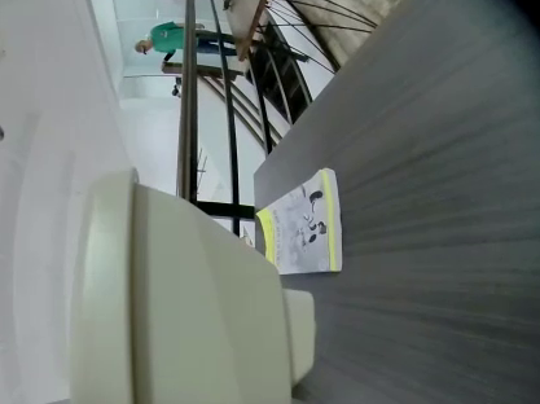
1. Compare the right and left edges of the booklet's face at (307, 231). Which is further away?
Left
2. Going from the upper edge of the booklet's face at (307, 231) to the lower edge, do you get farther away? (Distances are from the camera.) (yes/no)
No
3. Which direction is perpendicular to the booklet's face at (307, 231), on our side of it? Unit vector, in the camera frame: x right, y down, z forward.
x=-0.88, y=-0.13, z=-0.45
